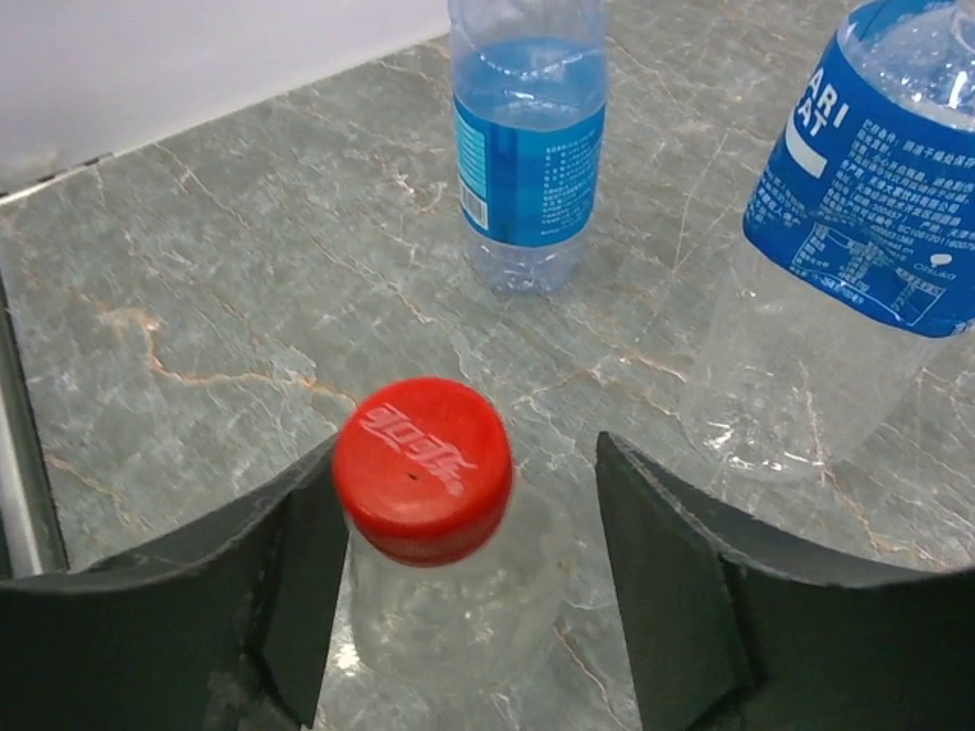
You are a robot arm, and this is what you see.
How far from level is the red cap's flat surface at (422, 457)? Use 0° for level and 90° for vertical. 6°
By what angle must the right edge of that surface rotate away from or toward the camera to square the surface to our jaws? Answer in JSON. {"turn": "away", "degrees": 2}
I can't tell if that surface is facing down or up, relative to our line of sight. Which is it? up
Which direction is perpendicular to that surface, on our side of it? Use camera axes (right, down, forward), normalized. x=-0.03, y=-0.61, z=-0.79
